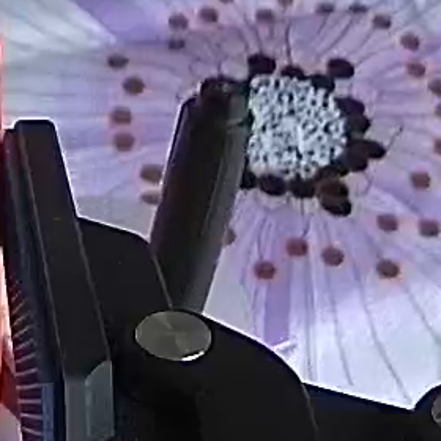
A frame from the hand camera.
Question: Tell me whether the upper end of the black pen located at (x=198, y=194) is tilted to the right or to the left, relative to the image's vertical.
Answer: to the right

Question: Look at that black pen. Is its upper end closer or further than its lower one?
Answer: closer

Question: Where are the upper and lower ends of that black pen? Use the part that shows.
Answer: (x=216, y=76) and (x=177, y=310)

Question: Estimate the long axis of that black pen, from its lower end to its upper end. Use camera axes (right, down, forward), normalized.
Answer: x=0.14, y=-0.86, z=-0.49

